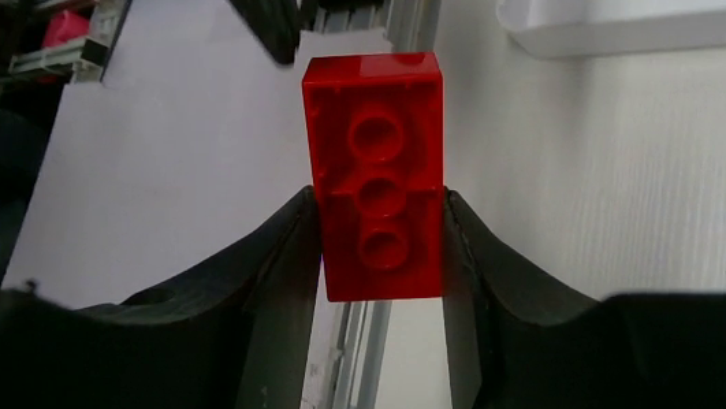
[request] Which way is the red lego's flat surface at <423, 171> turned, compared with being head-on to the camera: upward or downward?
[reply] down
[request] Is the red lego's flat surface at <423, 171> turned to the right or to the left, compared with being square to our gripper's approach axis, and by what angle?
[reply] right by 2°
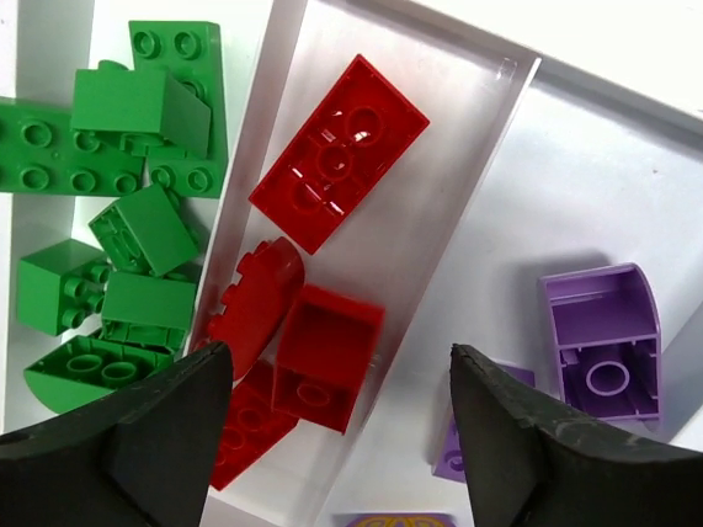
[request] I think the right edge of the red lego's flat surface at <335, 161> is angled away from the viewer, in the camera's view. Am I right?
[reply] no
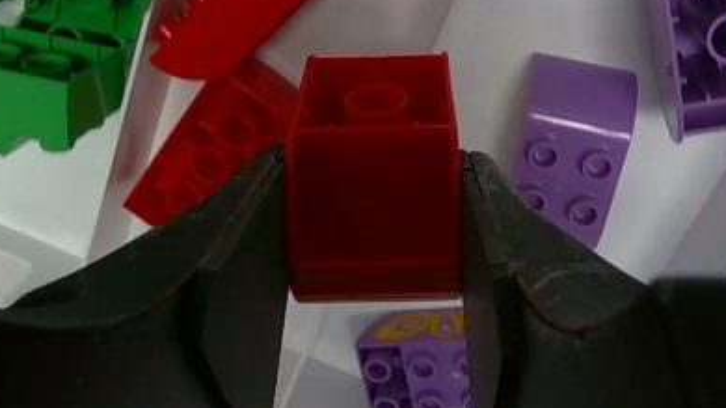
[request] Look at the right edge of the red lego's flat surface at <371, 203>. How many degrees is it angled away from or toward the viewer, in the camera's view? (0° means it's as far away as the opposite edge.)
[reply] toward by 3°
